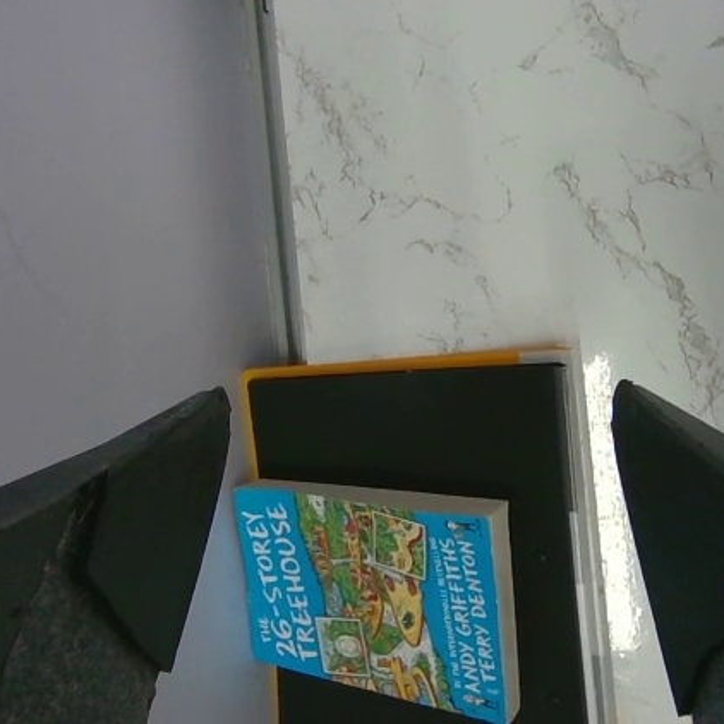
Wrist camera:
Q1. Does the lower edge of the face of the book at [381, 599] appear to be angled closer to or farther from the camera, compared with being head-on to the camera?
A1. Farther from the camera.

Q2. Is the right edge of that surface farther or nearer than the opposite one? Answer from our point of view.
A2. Nearer.

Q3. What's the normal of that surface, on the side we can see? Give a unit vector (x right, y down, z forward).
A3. [-0.56, 0.16, -0.82]

